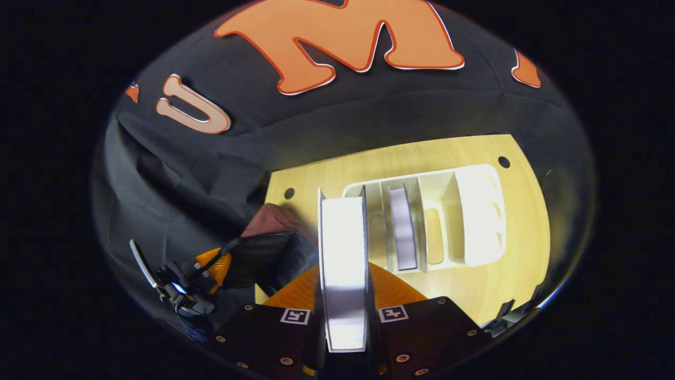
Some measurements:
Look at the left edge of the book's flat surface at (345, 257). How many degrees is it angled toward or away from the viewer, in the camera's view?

away by 4 deg

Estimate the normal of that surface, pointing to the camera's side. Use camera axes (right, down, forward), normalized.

x=-0.12, y=-0.30, z=-0.95

